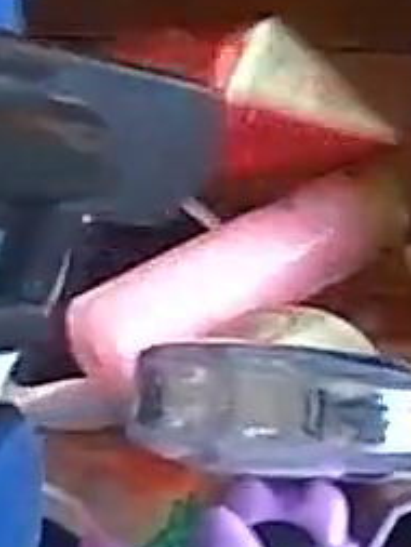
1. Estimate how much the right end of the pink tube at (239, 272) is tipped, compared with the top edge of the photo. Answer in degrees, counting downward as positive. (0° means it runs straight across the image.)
-24
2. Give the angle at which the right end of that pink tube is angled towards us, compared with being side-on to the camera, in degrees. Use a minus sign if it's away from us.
-22
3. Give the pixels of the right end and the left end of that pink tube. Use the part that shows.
(407, 198) and (71, 345)
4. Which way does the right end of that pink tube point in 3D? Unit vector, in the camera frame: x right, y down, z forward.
x=0.86, y=-0.37, z=0.35
